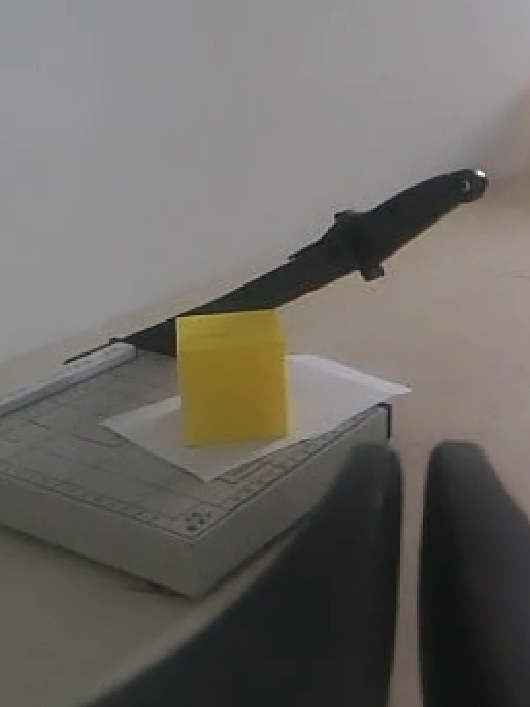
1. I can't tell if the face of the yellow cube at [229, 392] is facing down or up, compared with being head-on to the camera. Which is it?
Down
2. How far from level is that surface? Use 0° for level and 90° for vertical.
90°
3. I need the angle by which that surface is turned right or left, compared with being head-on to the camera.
4° right
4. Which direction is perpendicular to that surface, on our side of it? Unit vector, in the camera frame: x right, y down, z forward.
(0.09, 0.37, -0.92)
